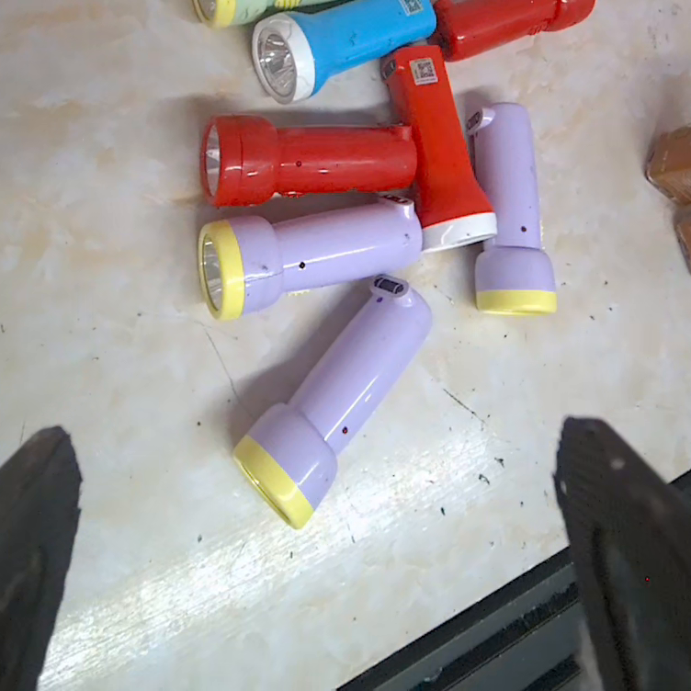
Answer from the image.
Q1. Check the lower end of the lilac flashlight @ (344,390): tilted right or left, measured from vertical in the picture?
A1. Left.

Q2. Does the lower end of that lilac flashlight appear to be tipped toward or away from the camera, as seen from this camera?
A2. Toward.

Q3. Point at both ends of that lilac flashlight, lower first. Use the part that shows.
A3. (265,499) and (416,291)

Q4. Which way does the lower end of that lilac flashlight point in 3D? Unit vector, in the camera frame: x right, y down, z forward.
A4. (-0.61, 0.71, -0.34)

